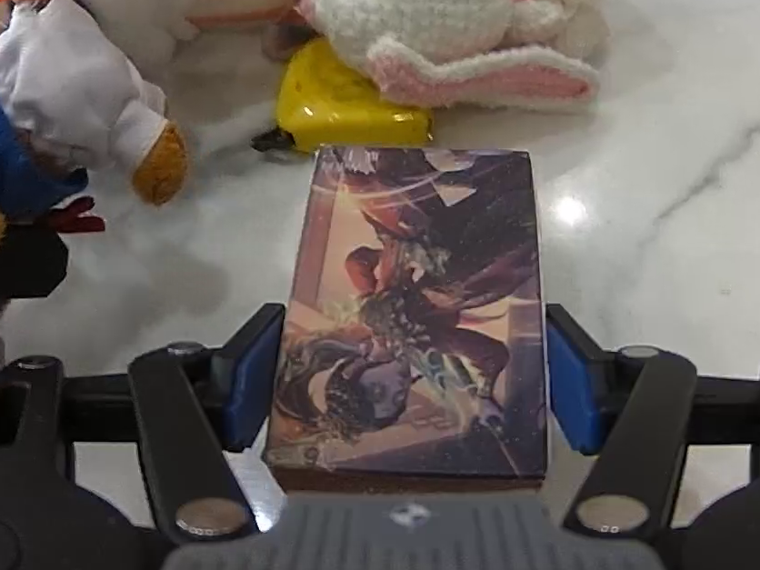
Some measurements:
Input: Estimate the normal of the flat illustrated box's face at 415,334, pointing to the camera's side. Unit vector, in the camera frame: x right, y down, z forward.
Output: [-0.08, -0.56, -0.82]
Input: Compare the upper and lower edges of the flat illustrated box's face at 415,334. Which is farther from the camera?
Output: the upper edge
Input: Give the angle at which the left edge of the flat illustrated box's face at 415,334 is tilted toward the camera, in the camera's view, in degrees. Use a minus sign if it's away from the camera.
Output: -3
